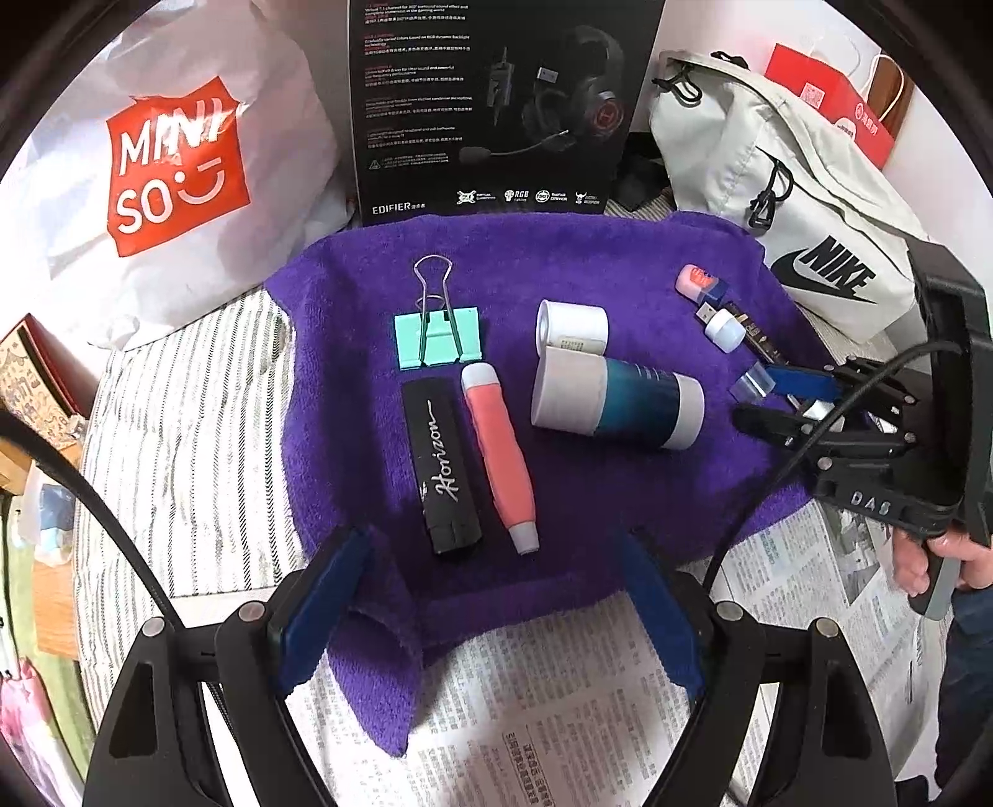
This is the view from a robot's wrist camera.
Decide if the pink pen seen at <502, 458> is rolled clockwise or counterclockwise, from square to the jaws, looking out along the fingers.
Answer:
CCW.
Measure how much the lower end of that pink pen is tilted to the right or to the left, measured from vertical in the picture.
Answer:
16 degrees right.
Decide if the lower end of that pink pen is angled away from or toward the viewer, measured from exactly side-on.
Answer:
Toward.
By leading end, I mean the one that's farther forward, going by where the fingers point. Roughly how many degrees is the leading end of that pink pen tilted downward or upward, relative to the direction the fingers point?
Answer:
49 degrees up.
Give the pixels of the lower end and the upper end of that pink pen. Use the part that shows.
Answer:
<529, 552> and <474, 363>
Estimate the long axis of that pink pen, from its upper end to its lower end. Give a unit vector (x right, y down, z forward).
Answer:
(0.26, 0.84, -0.48)
